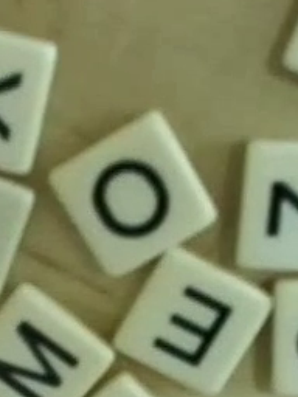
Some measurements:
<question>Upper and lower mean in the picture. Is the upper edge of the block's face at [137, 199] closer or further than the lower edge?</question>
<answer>closer</answer>
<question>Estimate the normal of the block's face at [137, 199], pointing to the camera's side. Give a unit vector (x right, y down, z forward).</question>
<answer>[-0.01, 0.26, -0.97]</answer>
